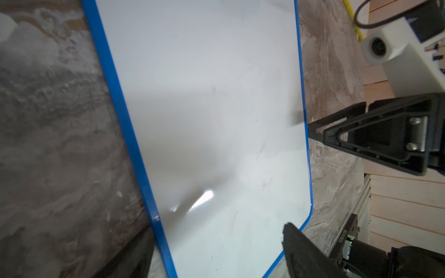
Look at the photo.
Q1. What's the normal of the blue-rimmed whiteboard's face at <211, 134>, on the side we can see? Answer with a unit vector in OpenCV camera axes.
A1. x=0.62, y=0.04, z=-0.78

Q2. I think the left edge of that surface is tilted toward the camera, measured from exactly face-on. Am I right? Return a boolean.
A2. true

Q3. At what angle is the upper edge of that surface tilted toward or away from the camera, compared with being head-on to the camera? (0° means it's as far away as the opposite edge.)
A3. 1° toward

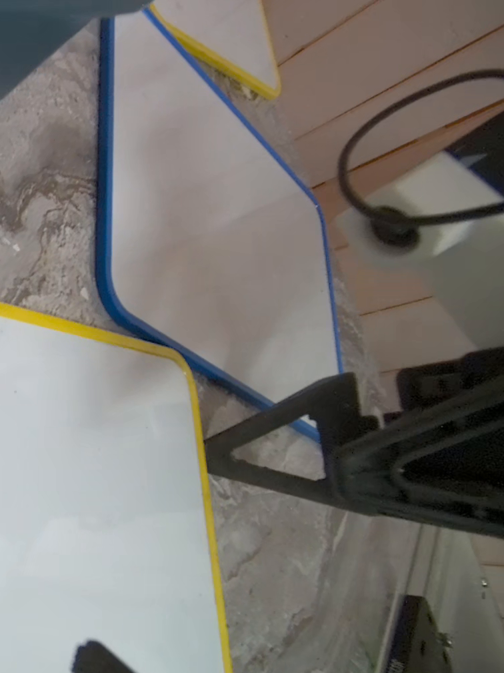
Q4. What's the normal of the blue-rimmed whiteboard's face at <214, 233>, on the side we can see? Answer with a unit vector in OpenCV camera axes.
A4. x=0.92, y=-0.23, z=-0.32

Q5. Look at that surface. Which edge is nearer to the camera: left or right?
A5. left

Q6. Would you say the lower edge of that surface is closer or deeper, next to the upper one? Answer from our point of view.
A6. closer

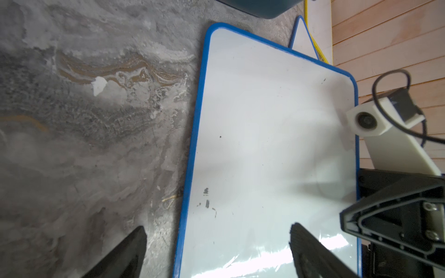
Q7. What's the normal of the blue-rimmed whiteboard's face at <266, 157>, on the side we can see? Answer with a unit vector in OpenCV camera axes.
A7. x=0.33, y=-0.12, z=-0.94

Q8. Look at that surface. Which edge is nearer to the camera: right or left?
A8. left

